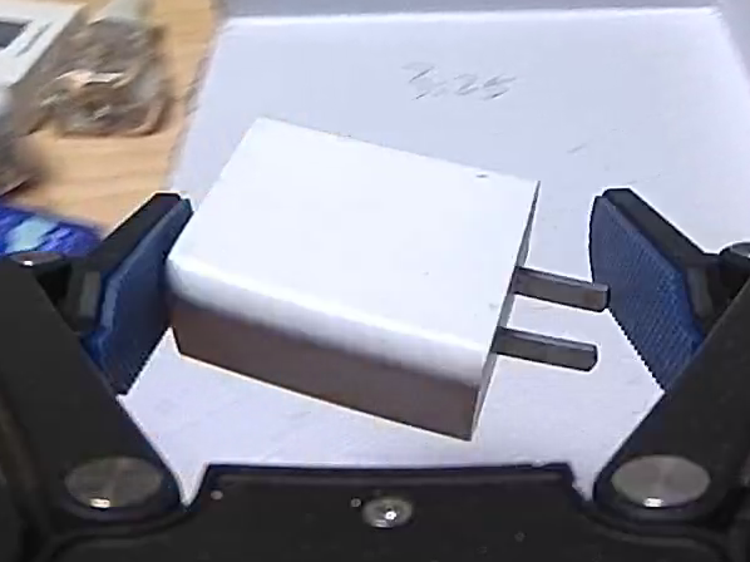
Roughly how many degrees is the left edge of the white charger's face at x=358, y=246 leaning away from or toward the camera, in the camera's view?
1 degree away from the camera
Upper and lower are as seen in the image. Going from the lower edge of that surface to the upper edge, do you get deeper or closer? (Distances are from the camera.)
deeper
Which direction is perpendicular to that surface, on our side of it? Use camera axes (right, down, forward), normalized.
(0.01, -0.55, -0.83)
